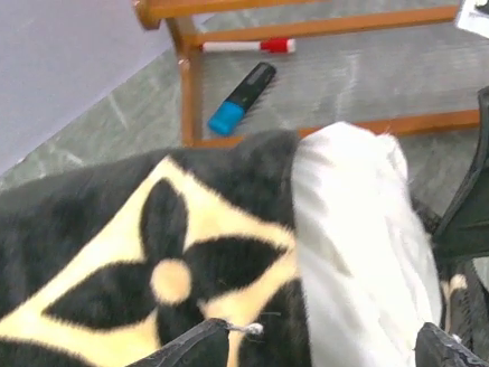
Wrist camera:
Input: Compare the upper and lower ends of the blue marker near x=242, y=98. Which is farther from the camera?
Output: Upper.
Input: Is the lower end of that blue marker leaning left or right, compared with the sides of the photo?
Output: Left.
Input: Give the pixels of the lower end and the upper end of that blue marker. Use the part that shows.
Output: x=214, y=132 and x=271, y=64
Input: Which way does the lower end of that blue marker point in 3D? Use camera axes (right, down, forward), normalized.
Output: x=-0.52, y=0.71, z=-0.47
